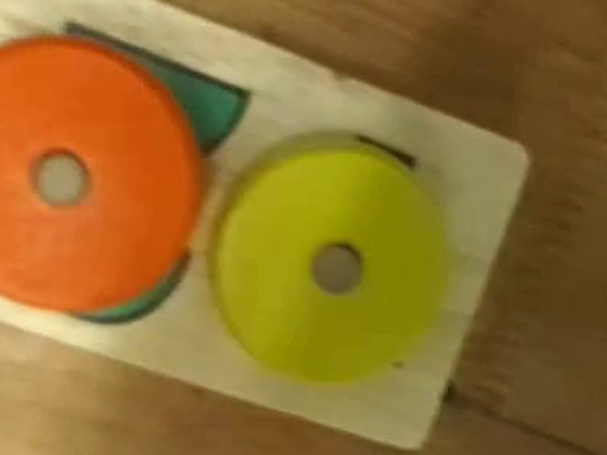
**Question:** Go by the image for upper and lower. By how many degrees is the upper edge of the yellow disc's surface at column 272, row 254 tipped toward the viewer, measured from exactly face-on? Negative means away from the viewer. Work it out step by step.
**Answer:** Normal (right, down, forward): (0.11, 0.15, -0.98)
Result: 10

